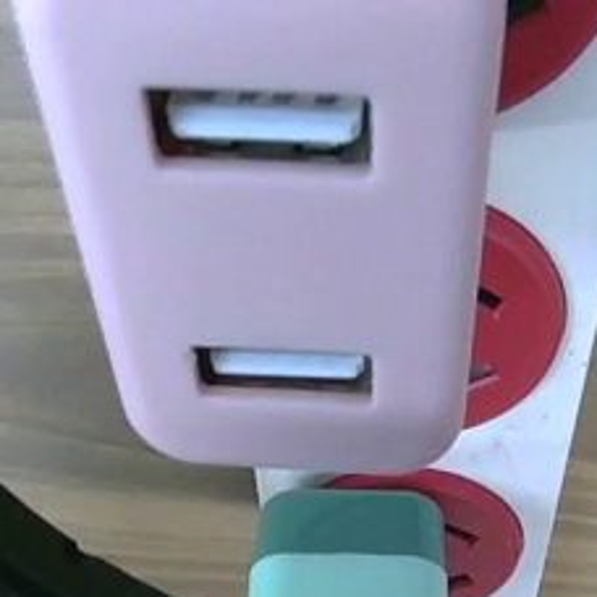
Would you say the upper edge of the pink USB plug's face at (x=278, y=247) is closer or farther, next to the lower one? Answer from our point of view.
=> Closer
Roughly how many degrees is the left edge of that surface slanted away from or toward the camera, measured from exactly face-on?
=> Away by 6 degrees
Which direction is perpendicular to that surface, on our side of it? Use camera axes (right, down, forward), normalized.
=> (-0.07, 0.59, -0.81)
